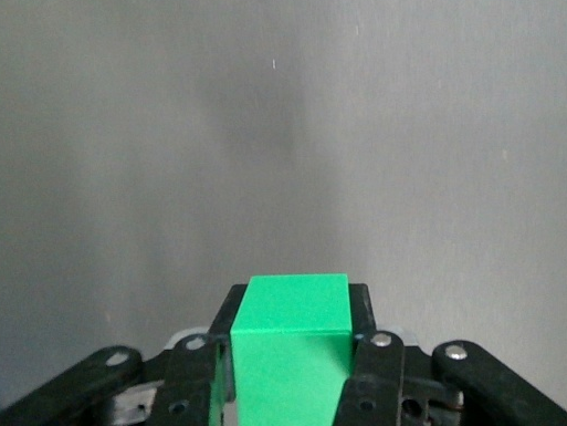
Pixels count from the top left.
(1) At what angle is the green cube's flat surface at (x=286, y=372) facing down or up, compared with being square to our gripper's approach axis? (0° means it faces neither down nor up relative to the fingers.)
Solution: 6 deg down
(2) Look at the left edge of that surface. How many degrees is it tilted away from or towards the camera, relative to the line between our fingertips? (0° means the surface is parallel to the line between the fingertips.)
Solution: 1 deg towards the camera
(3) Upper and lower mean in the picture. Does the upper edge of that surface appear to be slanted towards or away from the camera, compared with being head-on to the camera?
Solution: towards the camera
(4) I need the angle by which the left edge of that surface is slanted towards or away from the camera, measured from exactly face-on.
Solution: 5 deg away from the camera
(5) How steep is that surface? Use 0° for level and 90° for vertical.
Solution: 2 deg
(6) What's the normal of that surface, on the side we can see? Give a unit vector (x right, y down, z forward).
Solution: [-0.08, 0.30, -0.95]
